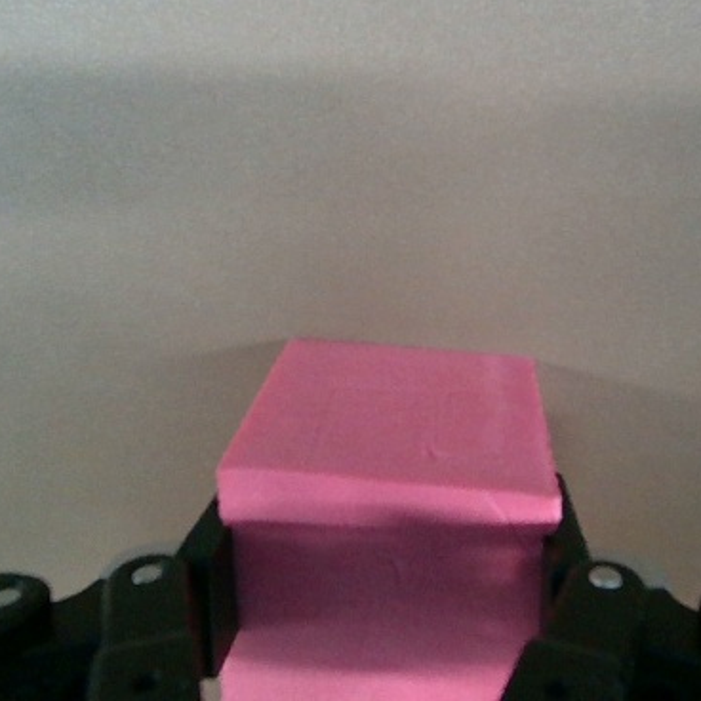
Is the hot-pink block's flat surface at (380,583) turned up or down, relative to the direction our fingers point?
down
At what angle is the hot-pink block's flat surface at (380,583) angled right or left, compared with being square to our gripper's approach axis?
left by 3 degrees
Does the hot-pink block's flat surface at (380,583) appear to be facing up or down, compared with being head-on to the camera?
down
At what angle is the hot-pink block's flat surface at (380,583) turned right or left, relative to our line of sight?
left by 9 degrees
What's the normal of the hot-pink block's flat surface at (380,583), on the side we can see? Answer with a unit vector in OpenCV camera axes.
[-0.17, 0.38, -0.91]
